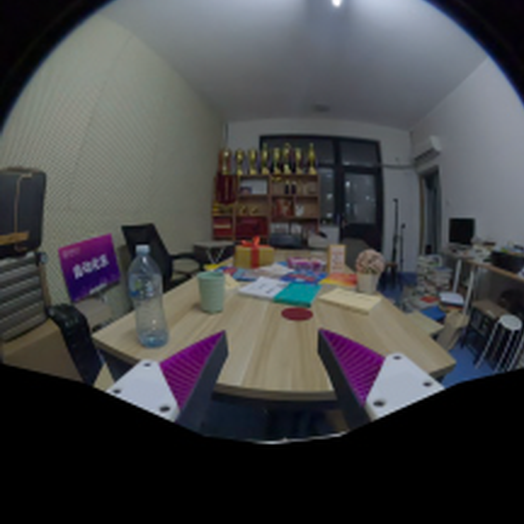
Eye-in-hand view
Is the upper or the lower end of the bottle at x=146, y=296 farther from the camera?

Lower.

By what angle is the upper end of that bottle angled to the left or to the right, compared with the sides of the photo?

7° left.

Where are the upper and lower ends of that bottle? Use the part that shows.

x=142, y=246 and x=155, y=346

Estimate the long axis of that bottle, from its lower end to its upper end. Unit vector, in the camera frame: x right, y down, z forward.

(-0.02, -1.00, -0.10)

